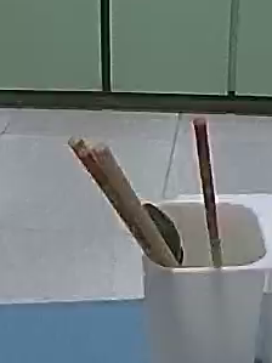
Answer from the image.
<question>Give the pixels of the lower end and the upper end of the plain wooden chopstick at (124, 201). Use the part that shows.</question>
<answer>(170, 269) and (80, 132)</answer>
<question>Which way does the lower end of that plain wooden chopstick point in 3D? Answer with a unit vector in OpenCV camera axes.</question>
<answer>x=0.38, y=0.62, z=0.69</answer>
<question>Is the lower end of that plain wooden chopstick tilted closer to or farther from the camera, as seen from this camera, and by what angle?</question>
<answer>farther by 45°</answer>
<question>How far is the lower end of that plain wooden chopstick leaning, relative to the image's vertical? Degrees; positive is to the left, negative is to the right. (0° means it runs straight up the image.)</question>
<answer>-33</answer>
